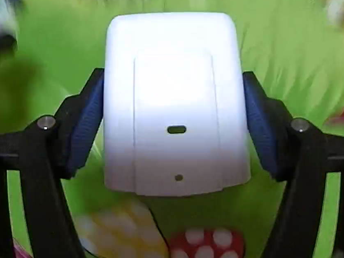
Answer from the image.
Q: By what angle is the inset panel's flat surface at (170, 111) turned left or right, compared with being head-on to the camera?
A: 1 degree left
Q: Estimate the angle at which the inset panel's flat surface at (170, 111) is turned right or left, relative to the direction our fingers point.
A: 0 degrees
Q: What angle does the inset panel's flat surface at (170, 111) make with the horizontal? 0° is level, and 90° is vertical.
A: 18 degrees
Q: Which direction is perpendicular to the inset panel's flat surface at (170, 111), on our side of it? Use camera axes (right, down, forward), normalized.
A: (0.00, -0.04, -1.00)
